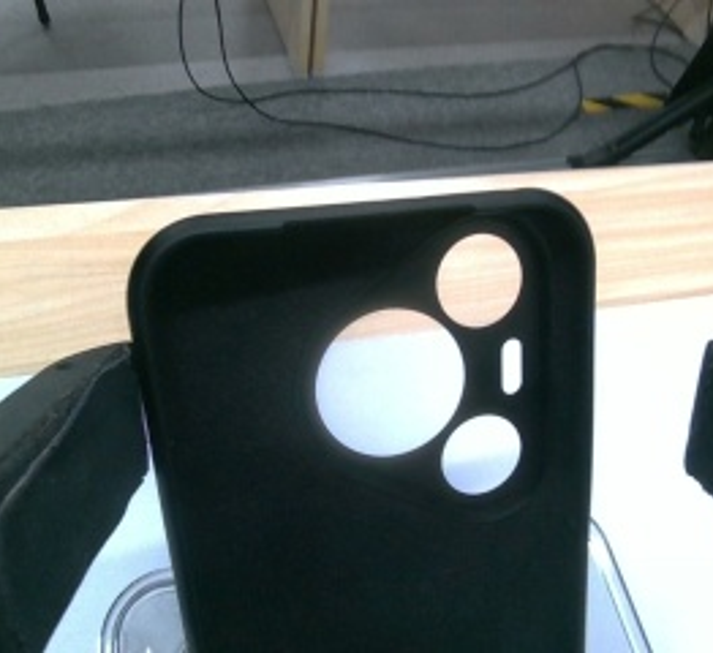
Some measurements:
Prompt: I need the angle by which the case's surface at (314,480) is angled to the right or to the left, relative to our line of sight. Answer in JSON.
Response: {"direction": "right", "degrees": 1}

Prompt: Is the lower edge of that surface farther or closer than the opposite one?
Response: Farther

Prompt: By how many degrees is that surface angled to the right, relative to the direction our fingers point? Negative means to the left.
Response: 5

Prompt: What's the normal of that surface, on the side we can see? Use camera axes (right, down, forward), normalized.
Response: (0.08, 0.25, -0.96)

